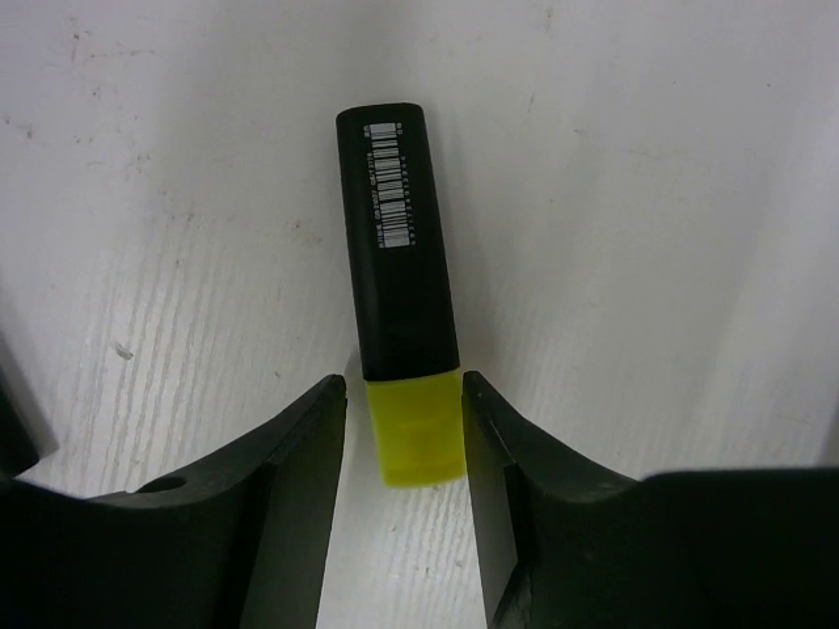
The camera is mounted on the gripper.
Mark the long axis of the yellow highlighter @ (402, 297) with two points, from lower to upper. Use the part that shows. (425, 484) and (377, 105)
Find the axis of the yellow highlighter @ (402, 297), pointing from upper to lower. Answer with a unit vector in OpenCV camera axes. [0.12, 0.99, 0.07]
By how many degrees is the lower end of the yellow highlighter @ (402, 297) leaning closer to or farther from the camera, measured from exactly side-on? Farther from the camera by 2°.
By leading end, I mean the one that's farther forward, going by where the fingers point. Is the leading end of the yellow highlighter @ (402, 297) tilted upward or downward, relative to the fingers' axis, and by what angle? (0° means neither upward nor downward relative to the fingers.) Upward by 44°.
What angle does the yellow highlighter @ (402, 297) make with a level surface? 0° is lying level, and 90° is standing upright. 4°.
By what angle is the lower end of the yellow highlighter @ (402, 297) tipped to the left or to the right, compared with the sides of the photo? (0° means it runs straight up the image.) To the right by 7°.
